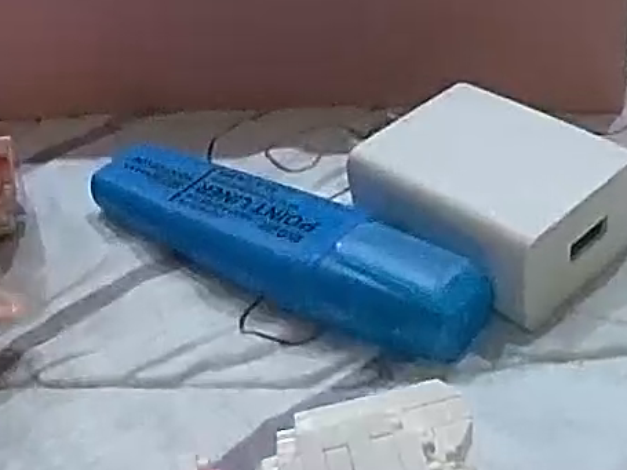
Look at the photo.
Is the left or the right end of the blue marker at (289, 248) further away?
Left.

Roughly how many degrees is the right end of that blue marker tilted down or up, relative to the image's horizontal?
Down by 24 degrees.

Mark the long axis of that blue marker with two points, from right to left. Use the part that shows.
(481, 333) and (97, 166)

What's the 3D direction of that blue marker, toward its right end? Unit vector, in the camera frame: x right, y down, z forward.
(0.74, 0.31, -0.59)

